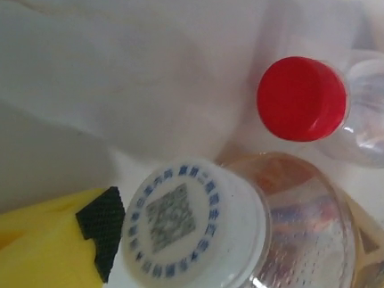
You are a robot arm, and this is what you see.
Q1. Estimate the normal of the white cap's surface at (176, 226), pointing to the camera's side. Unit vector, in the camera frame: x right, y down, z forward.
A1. x=-0.55, y=-0.36, z=-0.76

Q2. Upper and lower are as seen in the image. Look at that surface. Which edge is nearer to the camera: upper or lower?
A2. Lower

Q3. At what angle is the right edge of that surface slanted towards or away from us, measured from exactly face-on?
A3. 36 degrees towards

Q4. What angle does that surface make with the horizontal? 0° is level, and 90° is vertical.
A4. 90 degrees

